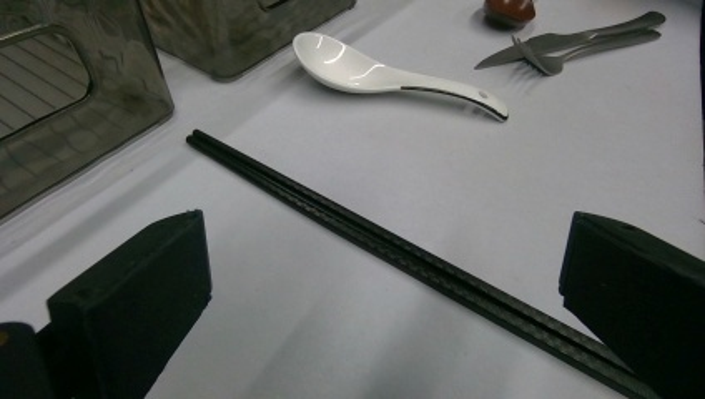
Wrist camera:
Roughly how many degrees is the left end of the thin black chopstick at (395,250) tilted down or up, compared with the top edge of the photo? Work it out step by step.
Ends: left (189,135); right (657,397)
Result: Up by 29°
